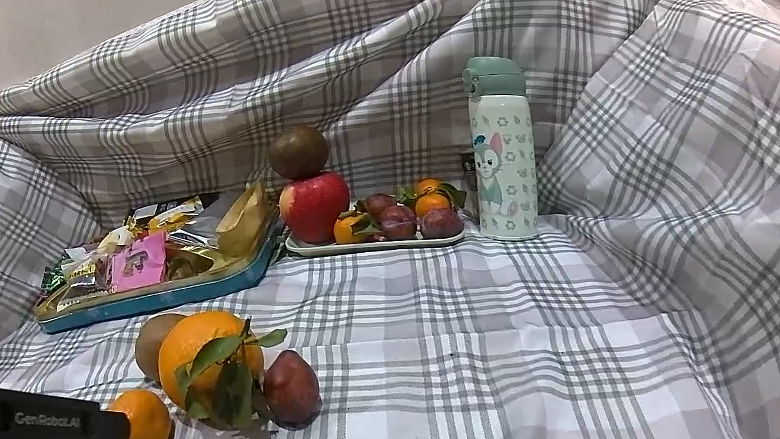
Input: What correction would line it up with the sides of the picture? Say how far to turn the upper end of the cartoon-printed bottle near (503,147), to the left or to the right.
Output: turn it to the right by 6°
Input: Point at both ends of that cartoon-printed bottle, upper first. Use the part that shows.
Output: (491,56) and (510,240)
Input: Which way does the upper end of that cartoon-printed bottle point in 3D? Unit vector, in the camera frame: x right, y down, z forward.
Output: (-0.11, -0.98, -0.17)
